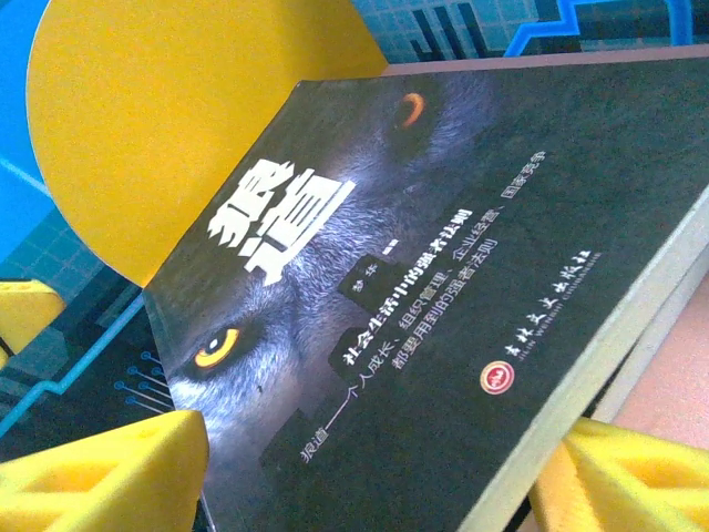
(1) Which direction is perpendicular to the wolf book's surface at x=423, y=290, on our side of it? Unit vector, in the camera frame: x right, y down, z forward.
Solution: (-0.63, -0.53, -0.57)
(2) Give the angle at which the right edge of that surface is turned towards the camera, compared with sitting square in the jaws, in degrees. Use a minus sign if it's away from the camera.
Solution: 38
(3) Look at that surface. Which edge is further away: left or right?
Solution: left
